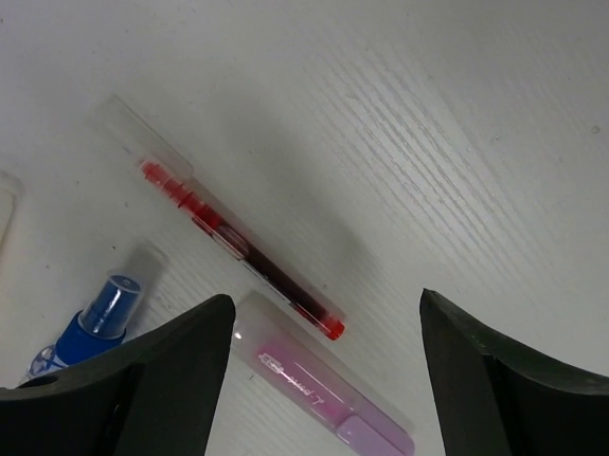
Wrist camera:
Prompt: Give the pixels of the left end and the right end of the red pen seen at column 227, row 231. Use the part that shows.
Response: column 100, row 106 and column 337, row 338

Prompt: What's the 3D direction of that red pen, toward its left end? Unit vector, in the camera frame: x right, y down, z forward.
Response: x=-0.69, y=-0.71, z=-0.10

